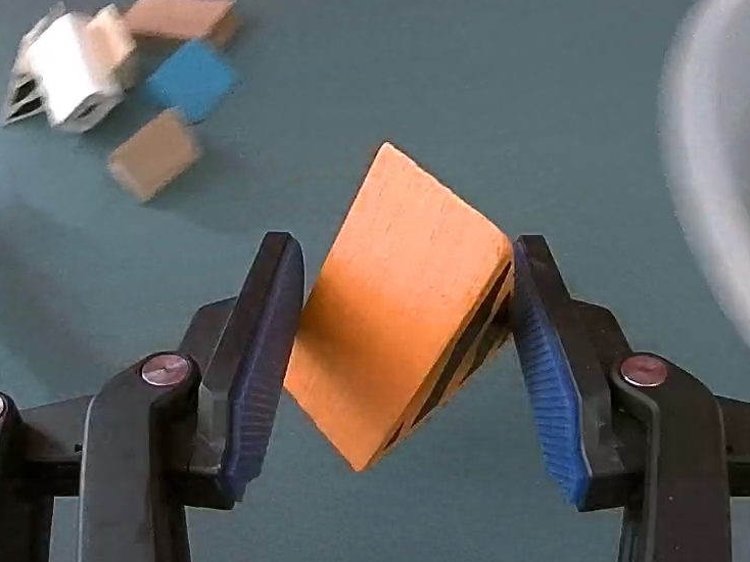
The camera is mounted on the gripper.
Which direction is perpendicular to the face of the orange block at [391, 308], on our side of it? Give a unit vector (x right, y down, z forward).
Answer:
(-0.62, 0.06, -0.79)
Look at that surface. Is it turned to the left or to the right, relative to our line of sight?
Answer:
To the left.
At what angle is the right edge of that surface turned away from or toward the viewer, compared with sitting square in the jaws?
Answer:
Toward the viewer by 36°.
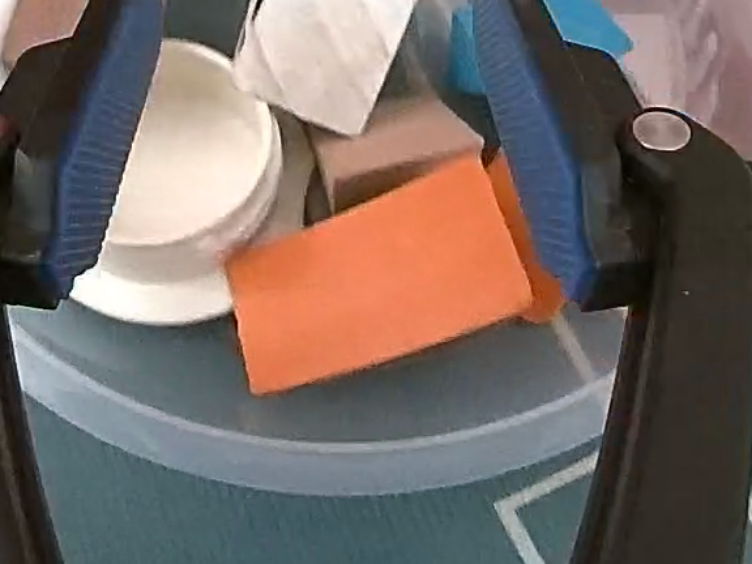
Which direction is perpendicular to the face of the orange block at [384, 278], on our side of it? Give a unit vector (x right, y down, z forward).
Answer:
(-0.40, -0.01, -0.92)
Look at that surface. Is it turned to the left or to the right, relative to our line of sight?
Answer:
To the left.
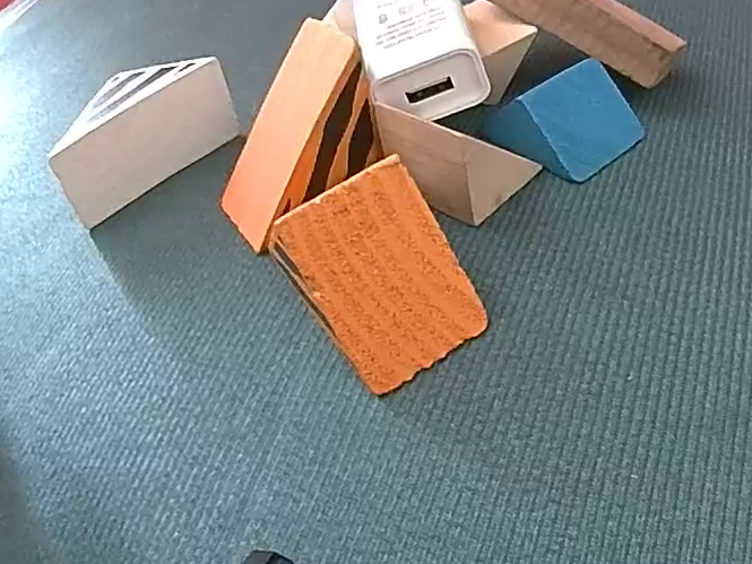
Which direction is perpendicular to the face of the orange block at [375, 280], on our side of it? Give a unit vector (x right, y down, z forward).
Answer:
(0.19, -0.07, -0.98)
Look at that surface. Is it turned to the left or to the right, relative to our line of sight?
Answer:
To the right.
